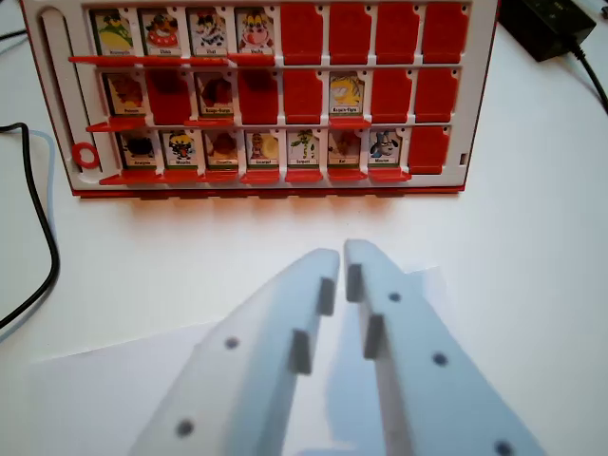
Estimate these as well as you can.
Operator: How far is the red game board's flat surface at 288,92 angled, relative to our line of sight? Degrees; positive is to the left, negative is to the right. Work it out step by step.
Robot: Normal (right, down, forward): x=0.01, y=0.46, z=-0.89
Result: 2
